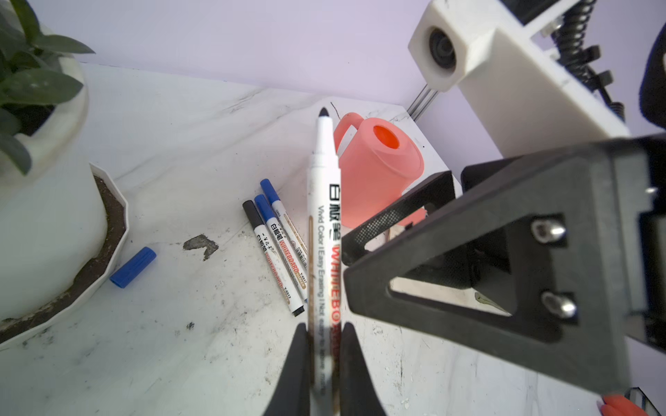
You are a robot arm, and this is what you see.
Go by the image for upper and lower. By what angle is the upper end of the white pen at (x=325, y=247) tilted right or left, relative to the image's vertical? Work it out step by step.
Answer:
Ends: upper (x=324, y=108); lower (x=325, y=415)
Result: 0°.
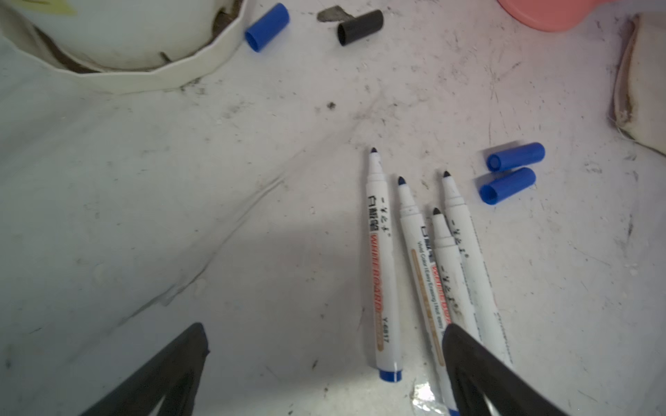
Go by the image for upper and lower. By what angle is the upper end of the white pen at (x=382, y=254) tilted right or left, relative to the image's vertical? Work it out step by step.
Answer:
Ends: upper (x=374, y=147); lower (x=391, y=382)
Result: Left by 4°.
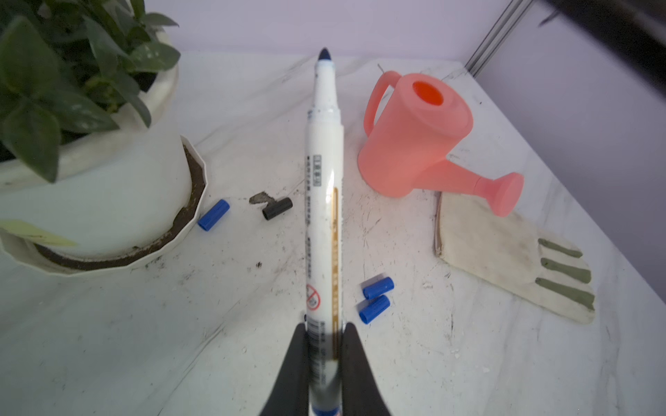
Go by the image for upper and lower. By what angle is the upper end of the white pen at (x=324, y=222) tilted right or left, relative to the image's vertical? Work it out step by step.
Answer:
Ends: upper (x=325, y=48); lower (x=323, y=415)
Result: 0°.
